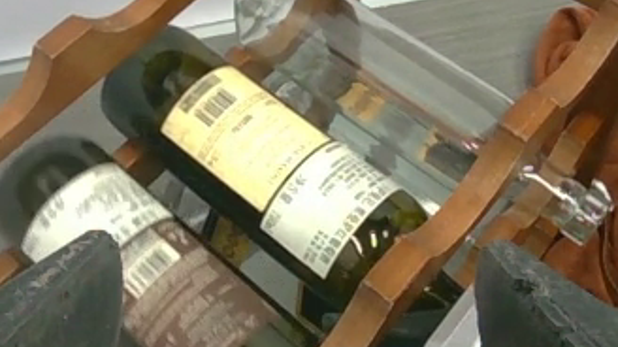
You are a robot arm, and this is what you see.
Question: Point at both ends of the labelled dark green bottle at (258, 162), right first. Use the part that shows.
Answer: (388, 268) and (125, 54)

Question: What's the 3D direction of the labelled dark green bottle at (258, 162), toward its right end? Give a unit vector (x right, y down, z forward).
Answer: [0.74, 0.59, -0.33]

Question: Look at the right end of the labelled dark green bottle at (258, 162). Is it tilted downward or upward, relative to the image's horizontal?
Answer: downward

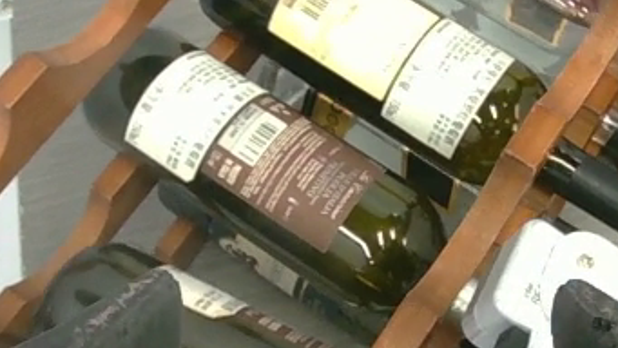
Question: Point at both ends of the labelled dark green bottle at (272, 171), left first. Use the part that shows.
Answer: (116, 58) and (420, 278)

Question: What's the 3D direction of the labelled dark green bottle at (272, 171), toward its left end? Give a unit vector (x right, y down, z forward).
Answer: [-0.79, -0.57, 0.22]

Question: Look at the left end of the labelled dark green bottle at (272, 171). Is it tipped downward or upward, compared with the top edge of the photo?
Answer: upward

